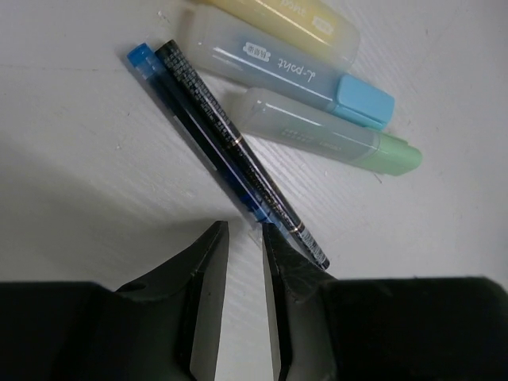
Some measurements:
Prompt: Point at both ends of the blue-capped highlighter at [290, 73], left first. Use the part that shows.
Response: [185, 30] and [392, 116]

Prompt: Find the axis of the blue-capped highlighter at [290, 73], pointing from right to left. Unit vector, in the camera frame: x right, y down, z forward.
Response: x=-0.88, y=-0.18, z=-0.44

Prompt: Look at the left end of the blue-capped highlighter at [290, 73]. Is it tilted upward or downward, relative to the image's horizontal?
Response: up

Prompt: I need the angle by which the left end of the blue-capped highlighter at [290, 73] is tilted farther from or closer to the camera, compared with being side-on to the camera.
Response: closer by 29°

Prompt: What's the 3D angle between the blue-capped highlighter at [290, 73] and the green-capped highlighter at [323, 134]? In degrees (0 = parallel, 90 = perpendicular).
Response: 2°

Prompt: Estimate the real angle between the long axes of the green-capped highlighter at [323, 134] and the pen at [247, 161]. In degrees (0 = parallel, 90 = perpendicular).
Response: 36°

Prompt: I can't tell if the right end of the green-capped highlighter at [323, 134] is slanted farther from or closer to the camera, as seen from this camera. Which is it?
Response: farther

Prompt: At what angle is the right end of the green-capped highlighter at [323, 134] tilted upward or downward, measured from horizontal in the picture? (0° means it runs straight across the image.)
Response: down by 19°

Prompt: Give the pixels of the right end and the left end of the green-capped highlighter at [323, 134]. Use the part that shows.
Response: [418, 167] and [234, 103]

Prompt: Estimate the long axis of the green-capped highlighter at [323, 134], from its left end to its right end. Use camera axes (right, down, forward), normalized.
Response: x=0.87, y=0.17, z=0.47

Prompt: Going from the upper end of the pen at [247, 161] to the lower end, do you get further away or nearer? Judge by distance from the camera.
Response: further away

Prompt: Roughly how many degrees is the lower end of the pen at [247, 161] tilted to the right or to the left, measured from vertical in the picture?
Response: right by 37°

